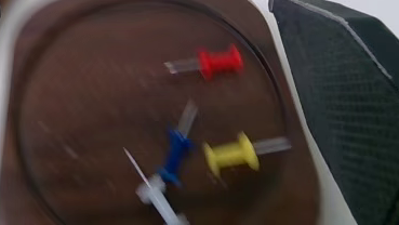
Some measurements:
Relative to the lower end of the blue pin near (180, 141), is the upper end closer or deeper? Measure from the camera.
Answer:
deeper
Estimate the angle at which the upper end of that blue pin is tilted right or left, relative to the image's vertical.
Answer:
18° right
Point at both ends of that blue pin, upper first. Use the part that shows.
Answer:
(193, 100) and (166, 183)
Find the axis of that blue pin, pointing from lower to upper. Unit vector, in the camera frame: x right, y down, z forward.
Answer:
x=0.30, y=-0.88, z=0.38
